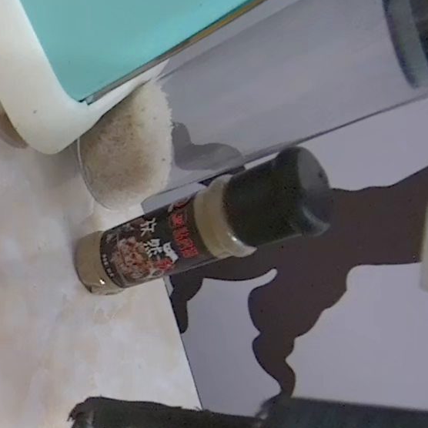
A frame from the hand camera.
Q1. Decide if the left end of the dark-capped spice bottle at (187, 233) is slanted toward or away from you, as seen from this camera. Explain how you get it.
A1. Ends: left (77, 274); right (328, 180)
Axis, right to left (right, down, forward): [-0.89, 0.33, 0.31]
Result: away from me

